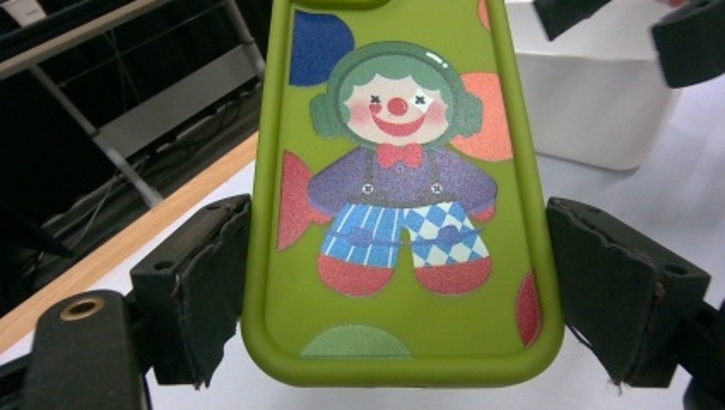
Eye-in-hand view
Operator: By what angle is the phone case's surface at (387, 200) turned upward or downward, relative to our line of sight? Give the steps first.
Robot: Normal (right, down, forward): (0.02, -0.34, -0.94)
Result: up by 20 deg
